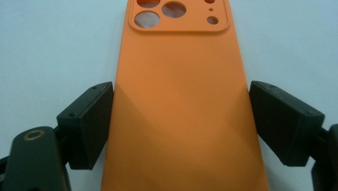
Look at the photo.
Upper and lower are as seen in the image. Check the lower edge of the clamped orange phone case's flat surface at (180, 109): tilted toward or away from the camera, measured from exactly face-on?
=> Toward
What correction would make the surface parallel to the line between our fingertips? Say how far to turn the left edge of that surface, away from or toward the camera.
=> Turn it toward the camera by 1°
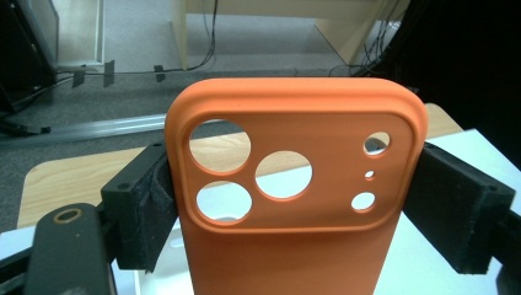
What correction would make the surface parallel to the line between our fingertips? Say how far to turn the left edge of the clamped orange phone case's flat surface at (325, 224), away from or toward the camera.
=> Turn it away from the camera by 1°
